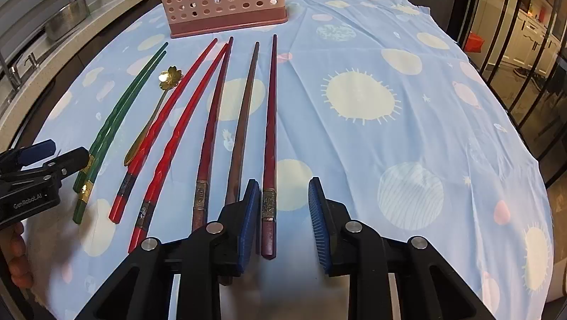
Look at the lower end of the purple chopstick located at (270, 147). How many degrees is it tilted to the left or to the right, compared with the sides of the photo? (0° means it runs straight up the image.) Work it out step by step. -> Ends: lower (268, 259); upper (275, 34)
Result: to the left by 2 degrees
